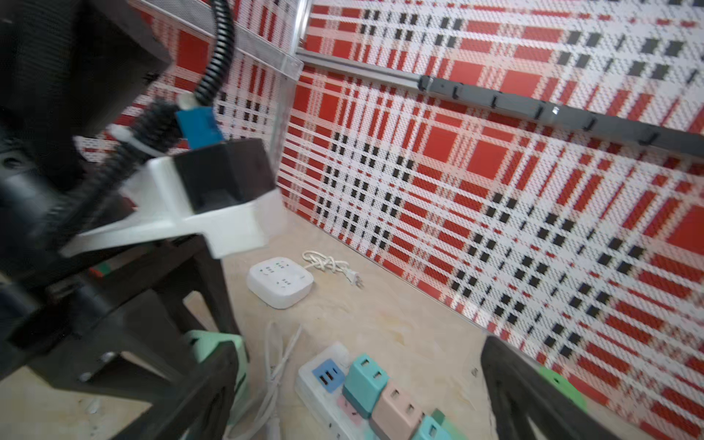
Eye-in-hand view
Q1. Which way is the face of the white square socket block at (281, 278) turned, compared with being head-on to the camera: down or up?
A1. up

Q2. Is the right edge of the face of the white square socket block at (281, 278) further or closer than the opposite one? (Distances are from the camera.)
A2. further

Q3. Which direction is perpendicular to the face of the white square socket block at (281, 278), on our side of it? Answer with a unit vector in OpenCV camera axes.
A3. x=0.30, y=-0.90, z=-0.31

